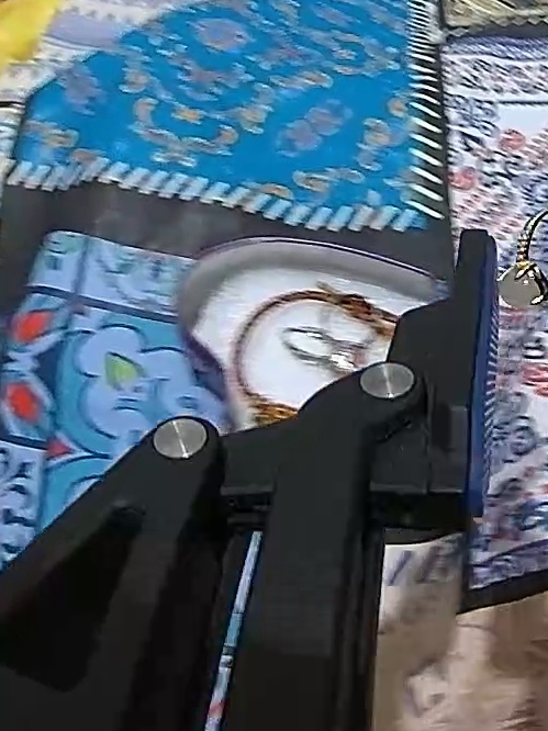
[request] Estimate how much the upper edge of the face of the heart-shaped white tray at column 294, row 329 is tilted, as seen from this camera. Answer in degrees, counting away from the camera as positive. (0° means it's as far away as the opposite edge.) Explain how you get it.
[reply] Normal (right, down, forward): (-0.08, -0.45, -0.89)
Result: 30
